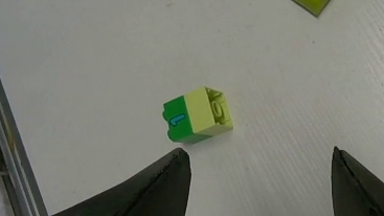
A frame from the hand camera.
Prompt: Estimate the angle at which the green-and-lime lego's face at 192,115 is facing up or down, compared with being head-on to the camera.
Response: up by 8°

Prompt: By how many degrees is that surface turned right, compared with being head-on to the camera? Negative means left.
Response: -31

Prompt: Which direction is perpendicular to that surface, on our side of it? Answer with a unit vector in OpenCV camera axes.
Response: [-0.51, -0.13, -0.85]

